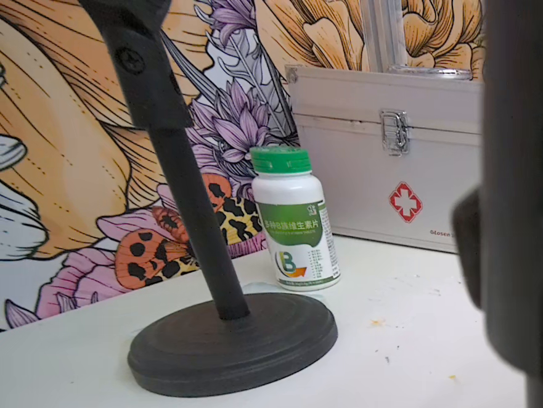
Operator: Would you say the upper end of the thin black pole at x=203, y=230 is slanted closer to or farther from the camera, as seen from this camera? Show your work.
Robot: Ends: upper x=167, y=128; lower x=235, y=318
Axis, lower to upper (right, down, forward): (-0.14, -0.93, -0.33)
Result: Closer to the camera.
